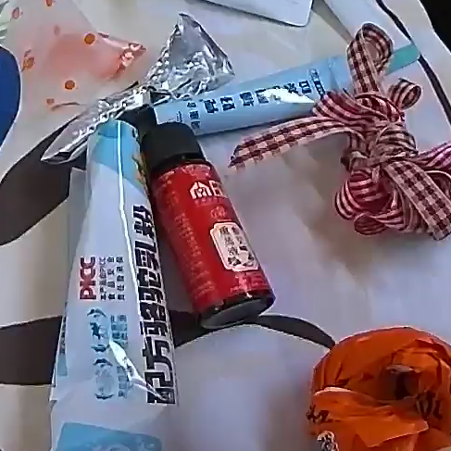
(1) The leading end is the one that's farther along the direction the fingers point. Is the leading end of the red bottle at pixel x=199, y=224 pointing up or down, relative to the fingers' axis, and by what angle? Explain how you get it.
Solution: Ends: upper x=159, y=124; lower x=242, y=321
Axis, lower to upper (right, down, forward): (-0.35, -0.84, 0.40)
Fingers: (0.02, -0.76, 0.65)
Result: 16 degrees up
